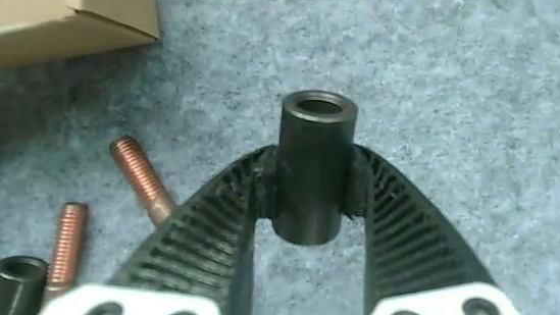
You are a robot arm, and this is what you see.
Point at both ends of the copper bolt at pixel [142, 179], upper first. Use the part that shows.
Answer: [118, 139] and [167, 219]
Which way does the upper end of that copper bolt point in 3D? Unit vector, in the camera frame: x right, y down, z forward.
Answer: [-0.56, -0.83, 0.06]
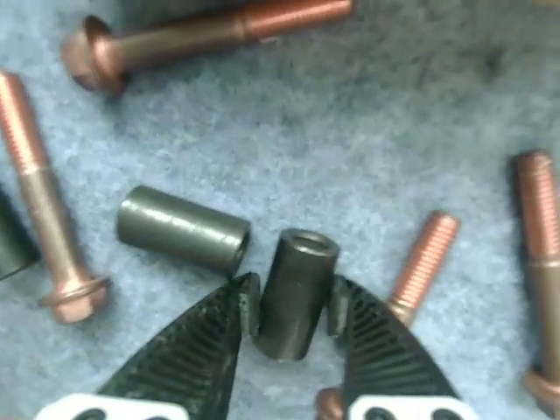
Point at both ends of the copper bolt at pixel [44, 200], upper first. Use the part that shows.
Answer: [2, 71] and [84, 318]
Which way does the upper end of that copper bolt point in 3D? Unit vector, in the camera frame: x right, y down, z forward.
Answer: [-0.28, -0.96, -0.08]
